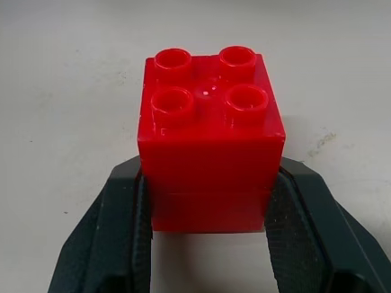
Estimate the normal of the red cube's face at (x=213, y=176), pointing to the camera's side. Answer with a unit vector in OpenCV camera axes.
x=0.02, y=0.67, z=-0.74
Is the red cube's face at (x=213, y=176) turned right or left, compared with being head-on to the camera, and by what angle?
right by 4 deg
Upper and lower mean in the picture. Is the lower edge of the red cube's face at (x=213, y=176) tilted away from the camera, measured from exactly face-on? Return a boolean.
true
